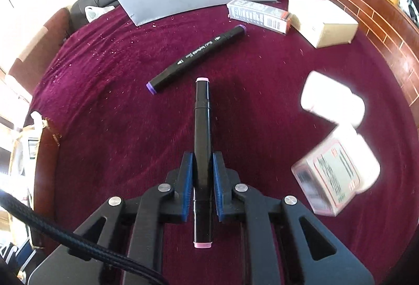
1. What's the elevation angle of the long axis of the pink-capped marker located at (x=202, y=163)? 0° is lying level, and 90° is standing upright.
1°
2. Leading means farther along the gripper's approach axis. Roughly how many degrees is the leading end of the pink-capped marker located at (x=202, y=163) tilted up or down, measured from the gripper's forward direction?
Up by 47°
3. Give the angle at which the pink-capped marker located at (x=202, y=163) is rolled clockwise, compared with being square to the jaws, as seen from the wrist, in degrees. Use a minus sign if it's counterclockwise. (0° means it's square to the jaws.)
0
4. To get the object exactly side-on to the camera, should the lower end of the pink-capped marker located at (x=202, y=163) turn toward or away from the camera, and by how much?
Turn it away from the camera by 16°
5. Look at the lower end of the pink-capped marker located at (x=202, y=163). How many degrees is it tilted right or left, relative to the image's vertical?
0°
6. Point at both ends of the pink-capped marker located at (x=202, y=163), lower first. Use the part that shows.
(x=202, y=248) and (x=202, y=77)
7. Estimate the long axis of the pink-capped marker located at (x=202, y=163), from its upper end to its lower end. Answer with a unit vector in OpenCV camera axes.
(0.02, 0.94, -0.33)
